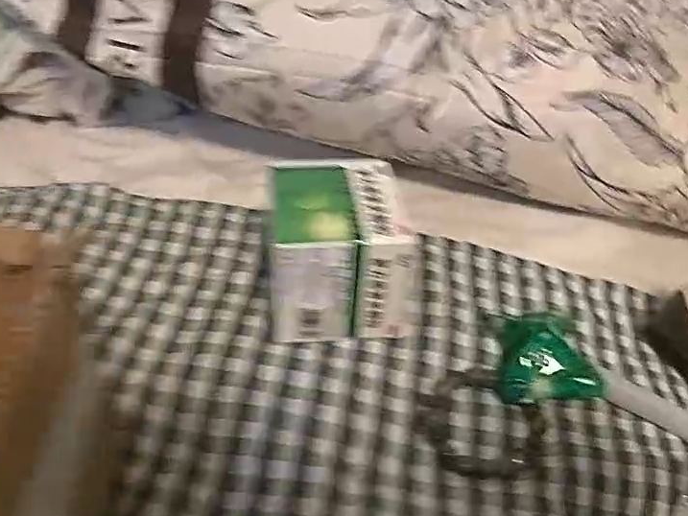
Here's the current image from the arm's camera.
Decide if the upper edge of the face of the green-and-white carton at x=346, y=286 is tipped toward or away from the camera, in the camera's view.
toward
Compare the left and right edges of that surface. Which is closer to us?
left
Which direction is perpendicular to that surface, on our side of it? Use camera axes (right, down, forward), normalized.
x=0.13, y=0.62, z=-0.77
